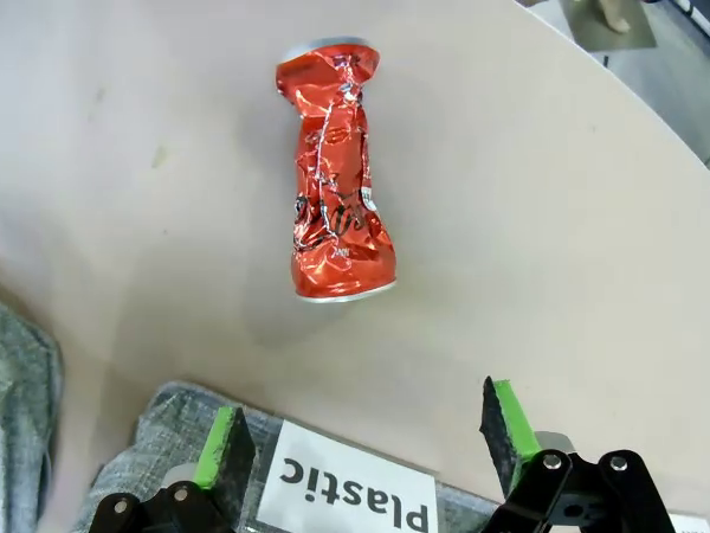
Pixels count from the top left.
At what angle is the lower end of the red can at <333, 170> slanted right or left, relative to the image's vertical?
right by 6°
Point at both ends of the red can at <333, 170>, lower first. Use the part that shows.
<348, 301> and <318, 39>
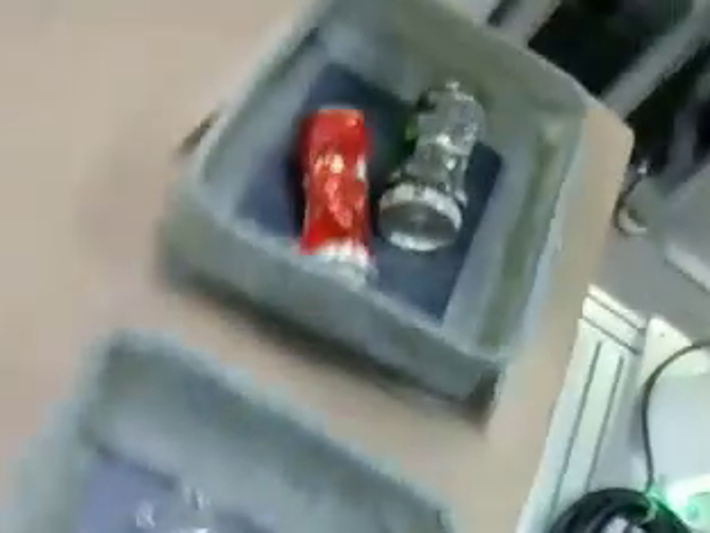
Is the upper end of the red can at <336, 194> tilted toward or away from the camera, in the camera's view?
away from the camera
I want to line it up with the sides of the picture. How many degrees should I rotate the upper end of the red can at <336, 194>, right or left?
turn it right by 1°
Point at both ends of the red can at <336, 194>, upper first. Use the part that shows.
<334, 107> and <339, 281>
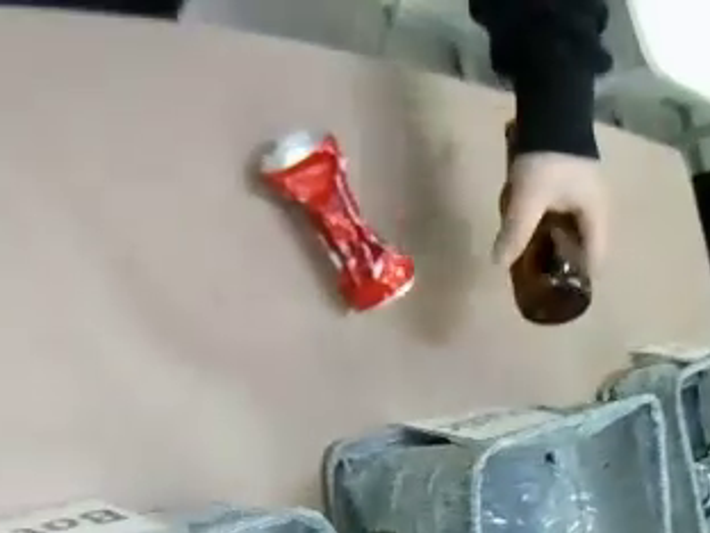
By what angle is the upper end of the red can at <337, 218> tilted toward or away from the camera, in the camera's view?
toward the camera by 6°
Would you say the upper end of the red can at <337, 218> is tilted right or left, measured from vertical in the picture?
left
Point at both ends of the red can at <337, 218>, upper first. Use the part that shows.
<286, 133> and <388, 303>
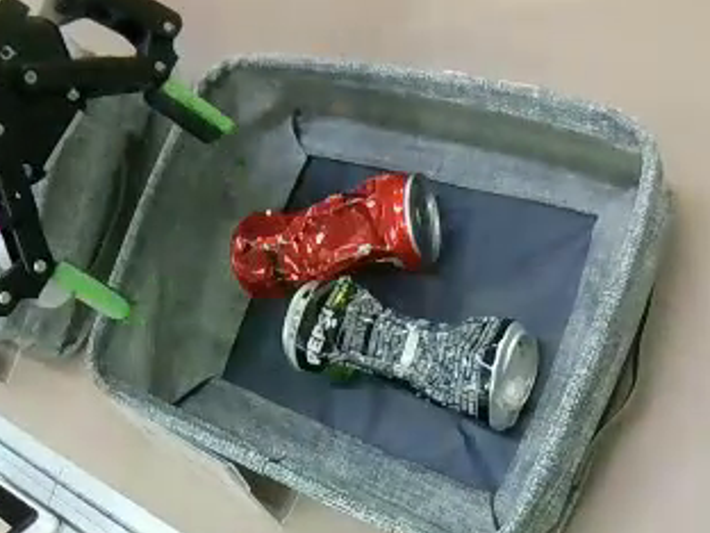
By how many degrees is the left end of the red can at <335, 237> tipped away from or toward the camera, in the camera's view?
away from the camera by 28°
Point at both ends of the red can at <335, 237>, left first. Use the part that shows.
<232, 268> and <438, 207>
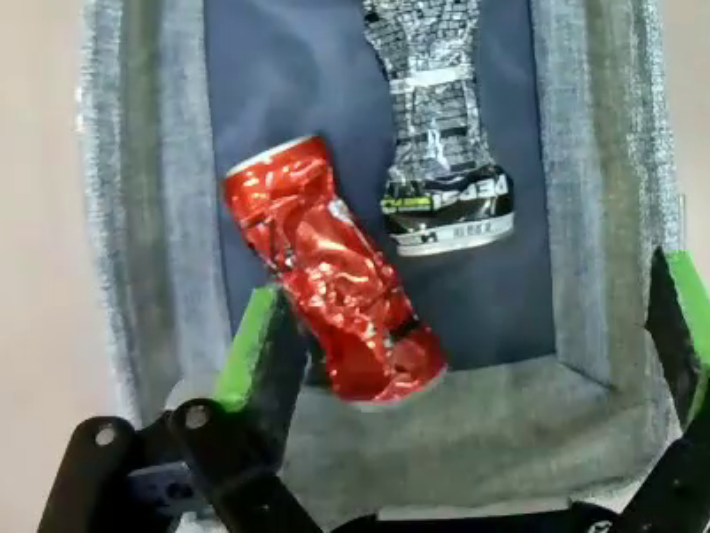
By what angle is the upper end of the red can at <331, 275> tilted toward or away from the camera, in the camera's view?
toward the camera by 11°
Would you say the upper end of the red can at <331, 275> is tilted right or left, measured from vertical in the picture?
left
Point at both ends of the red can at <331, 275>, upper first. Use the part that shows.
<261, 151> and <406, 396>
